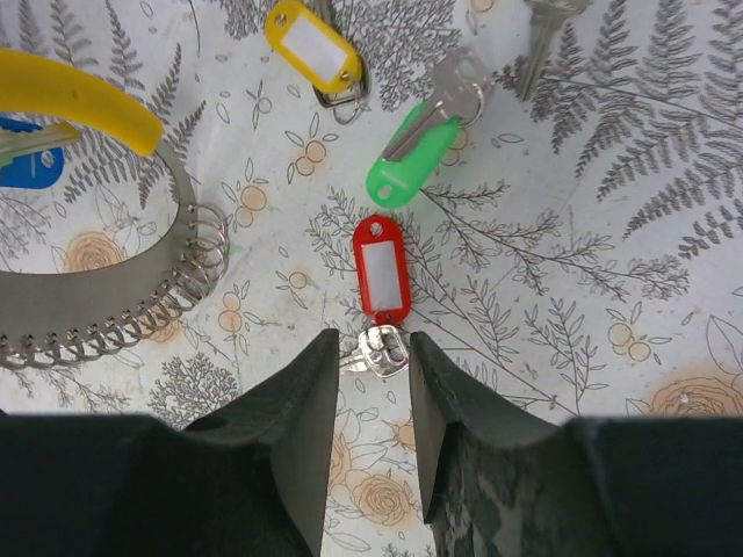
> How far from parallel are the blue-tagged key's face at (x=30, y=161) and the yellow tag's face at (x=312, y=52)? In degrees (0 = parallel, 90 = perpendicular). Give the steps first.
Normal (right, down, forward): (0.87, 0.40, -0.30)
Other normal: (-0.33, 0.12, -0.93)
Result: 88°.
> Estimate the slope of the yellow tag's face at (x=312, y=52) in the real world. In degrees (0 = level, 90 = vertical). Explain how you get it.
Normal (right, down, forward): (-0.33, 0.12, -0.93)
Up: (-0.22, 0.15, -0.96)
Result: 7°.
